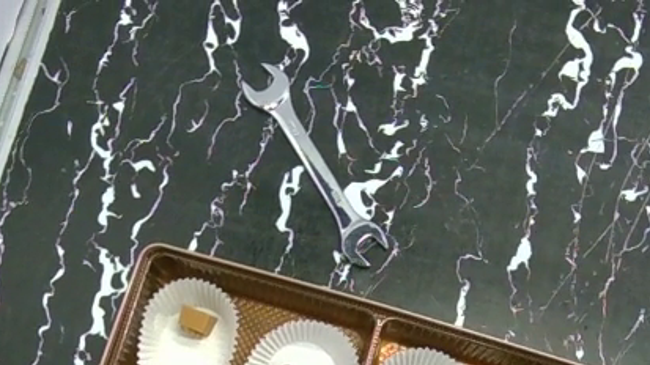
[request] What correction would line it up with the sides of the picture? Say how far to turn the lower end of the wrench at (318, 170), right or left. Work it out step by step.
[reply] Ends: lower (375, 262); upper (256, 69)
Result: Turn it 32° left
